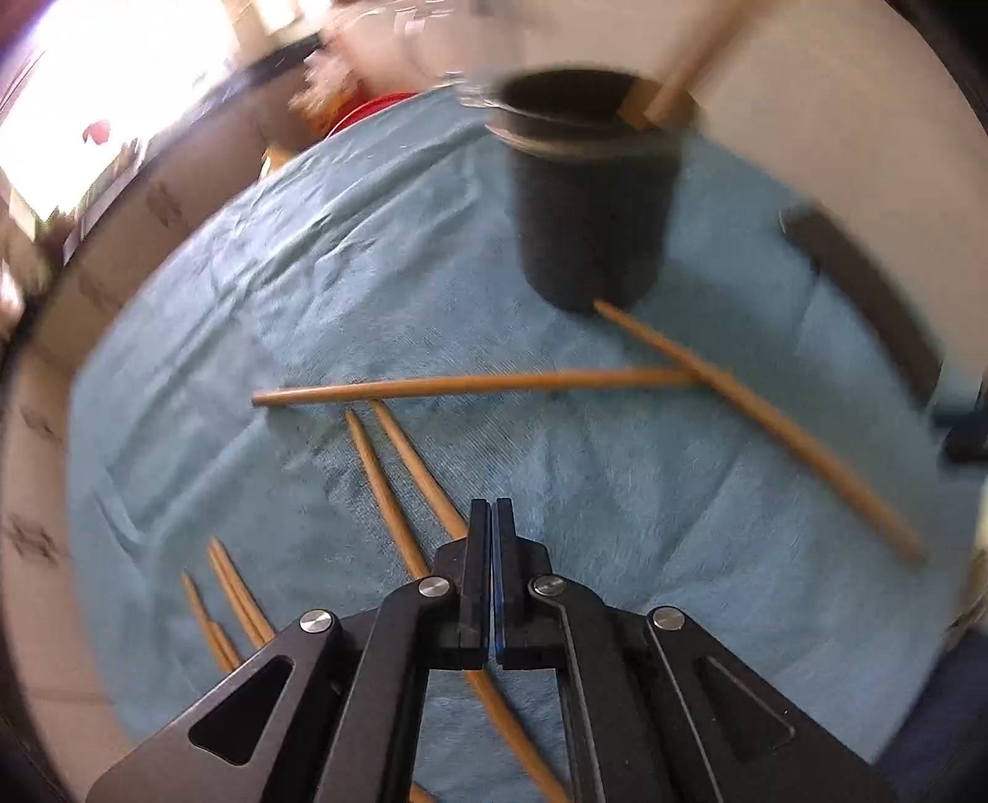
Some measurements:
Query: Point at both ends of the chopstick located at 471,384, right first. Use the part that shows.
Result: 691,376 and 251,400
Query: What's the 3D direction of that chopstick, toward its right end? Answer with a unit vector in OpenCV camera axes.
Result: x=0.99, y=-0.04, z=-0.13
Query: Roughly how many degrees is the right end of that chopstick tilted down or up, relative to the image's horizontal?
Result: Up by 3°
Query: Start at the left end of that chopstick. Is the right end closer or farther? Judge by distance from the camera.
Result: Closer
